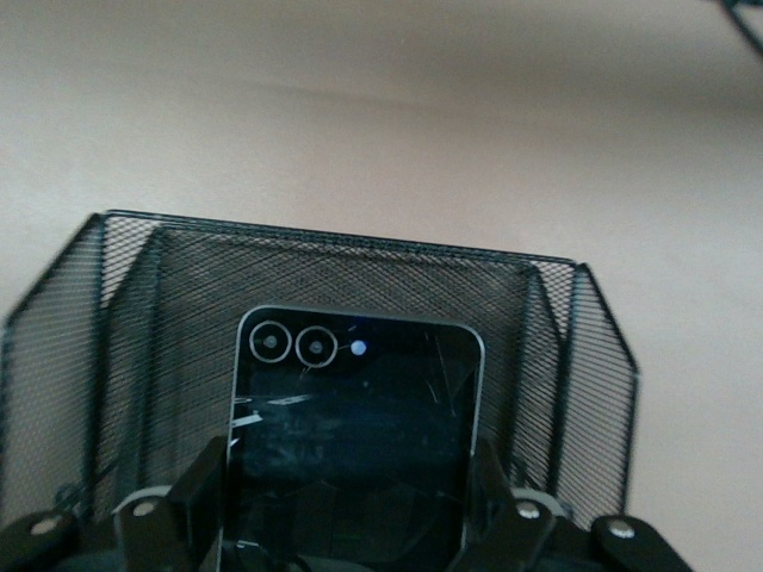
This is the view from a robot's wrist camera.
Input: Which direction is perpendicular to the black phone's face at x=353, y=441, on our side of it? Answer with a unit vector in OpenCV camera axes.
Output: (0.06, 0.00, -1.00)
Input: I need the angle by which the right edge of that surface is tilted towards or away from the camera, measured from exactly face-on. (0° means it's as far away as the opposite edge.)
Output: 0°
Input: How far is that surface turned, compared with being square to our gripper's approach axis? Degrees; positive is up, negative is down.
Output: 6
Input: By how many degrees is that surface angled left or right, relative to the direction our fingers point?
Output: right by 3°
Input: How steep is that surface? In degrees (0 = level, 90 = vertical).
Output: 3°
